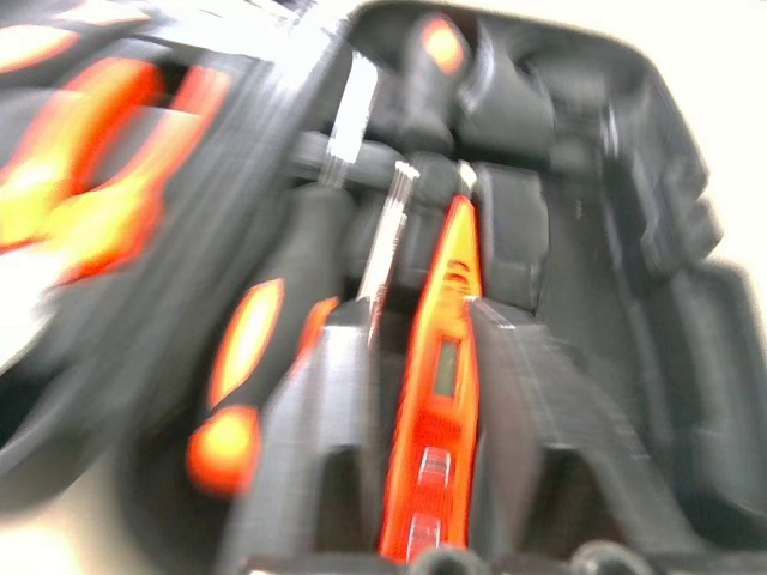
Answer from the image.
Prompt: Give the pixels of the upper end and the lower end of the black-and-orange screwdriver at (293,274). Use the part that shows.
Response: (380,66) and (205,491)

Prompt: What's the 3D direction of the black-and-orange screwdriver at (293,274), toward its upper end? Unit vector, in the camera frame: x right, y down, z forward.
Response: x=0.17, y=-0.74, z=0.65

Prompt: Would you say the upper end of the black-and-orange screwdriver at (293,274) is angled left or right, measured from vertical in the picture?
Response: Right

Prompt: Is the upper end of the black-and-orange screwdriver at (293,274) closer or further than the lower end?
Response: Further

